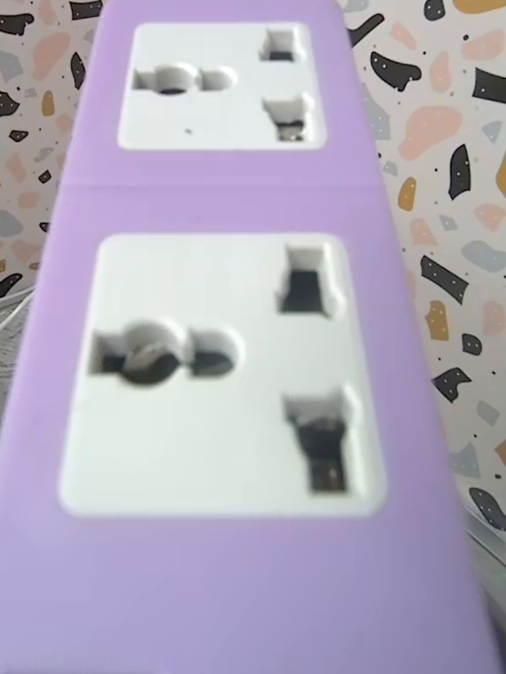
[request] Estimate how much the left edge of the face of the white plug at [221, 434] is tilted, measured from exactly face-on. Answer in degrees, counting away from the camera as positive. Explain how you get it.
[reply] Normal (right, down, forward): (0.06, -0.46, -0.88)
Result: -1
